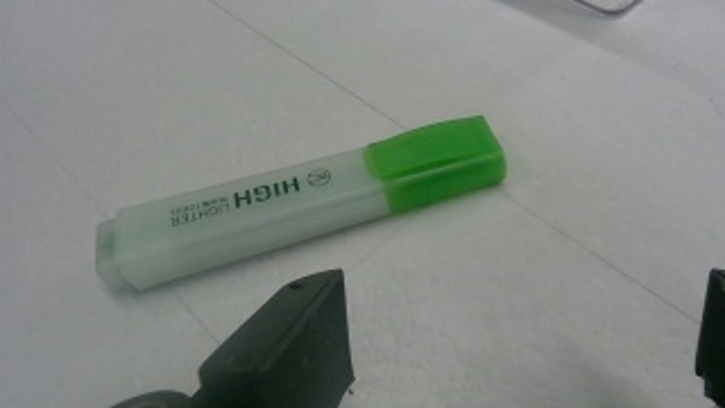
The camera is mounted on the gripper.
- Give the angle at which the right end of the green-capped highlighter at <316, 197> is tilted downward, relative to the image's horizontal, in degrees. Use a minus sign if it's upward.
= -16
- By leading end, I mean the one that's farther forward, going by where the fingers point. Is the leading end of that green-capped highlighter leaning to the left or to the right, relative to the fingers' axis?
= to the right
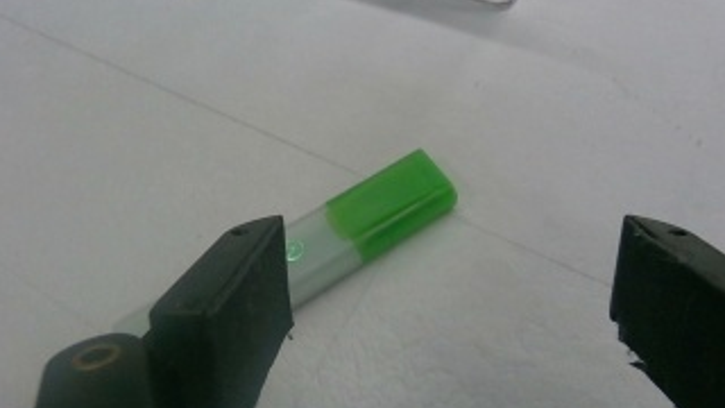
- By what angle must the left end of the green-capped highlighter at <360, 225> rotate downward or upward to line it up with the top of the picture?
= turn it 33 deg upward
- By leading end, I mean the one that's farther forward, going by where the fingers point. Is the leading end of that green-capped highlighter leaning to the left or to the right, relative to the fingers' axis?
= to the right
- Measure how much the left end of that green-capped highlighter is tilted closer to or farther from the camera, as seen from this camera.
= 9 deg closer to the camera
